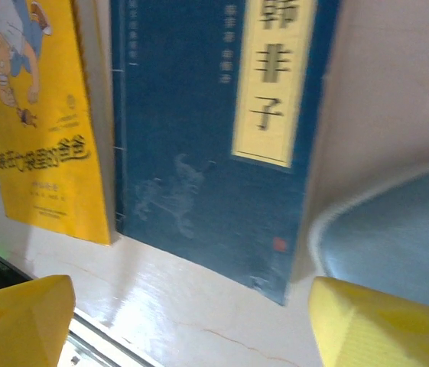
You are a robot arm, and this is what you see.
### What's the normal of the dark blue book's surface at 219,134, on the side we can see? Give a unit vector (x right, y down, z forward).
[-0.47, 0.28, -0.84]

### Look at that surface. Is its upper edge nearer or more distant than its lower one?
Nearer.

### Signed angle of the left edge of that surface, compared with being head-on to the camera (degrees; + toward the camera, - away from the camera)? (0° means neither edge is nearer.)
-27

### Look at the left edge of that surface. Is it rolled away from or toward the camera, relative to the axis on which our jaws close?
Away from the camera.

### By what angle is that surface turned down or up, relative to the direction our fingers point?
Up by 7 deg.

